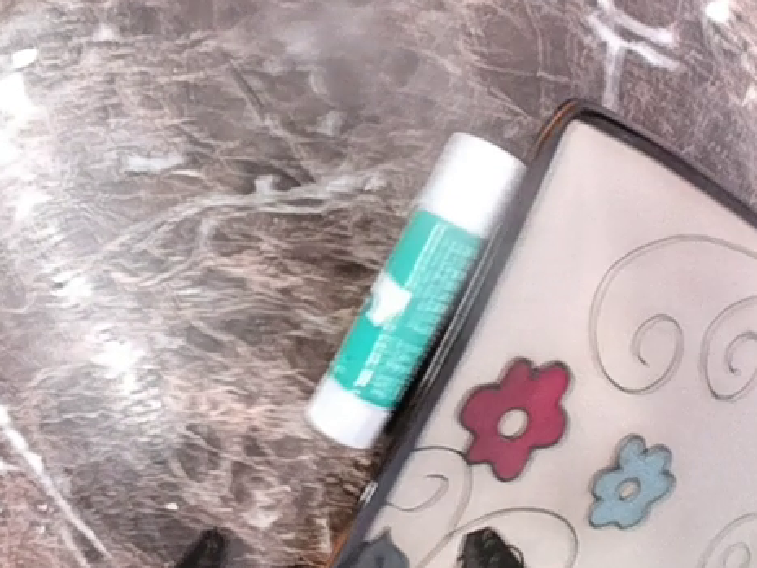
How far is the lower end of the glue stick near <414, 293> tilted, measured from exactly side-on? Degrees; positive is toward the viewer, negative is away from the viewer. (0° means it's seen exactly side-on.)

-6

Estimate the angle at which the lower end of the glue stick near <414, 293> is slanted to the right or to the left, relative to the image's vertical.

Left by 27 deg.

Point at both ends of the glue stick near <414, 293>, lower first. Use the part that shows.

<337, 441> and <488, 142>

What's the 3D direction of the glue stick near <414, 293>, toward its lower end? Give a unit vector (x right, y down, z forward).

[-0.44, 0.89, 0.11]

